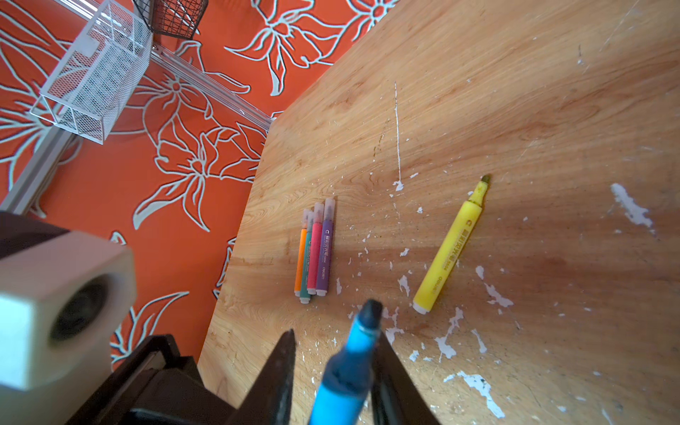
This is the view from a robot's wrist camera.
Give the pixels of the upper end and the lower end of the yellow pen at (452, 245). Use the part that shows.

(489, 174) and (417, 311)

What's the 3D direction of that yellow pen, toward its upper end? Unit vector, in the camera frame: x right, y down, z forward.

(0.47, -0.88, -0.05)

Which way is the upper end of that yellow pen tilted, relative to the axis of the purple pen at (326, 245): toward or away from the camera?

Toward.

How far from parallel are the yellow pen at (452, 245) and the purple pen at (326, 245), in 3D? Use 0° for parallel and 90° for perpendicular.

37 deg.

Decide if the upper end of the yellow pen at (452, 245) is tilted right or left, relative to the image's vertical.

Right.

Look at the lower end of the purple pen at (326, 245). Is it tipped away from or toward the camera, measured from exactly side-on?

Toward.

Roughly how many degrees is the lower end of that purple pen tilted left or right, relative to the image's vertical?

5 deg left.

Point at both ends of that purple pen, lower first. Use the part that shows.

(321, 296) and (330, 198)

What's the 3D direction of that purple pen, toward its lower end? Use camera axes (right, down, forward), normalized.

(-0.07, 0.89, -0.45)

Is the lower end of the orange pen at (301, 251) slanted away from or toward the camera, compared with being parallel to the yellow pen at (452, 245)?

Toward.

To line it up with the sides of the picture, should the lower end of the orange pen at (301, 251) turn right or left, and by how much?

Turn it 6 deg right.

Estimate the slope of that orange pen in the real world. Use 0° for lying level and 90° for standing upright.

1 deg.

